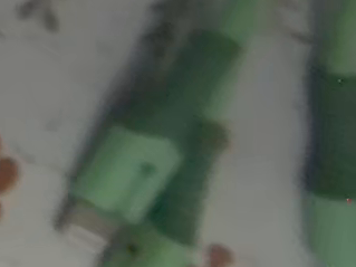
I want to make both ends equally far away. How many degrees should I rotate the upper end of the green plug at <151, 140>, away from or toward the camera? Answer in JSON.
{"turn": "away", "degrees": 1}
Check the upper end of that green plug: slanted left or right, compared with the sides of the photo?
Right
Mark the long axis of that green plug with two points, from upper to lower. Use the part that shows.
<229, 38> and <77, 237>
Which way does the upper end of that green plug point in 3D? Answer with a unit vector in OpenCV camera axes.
(0.52, -0.85, 0.00)
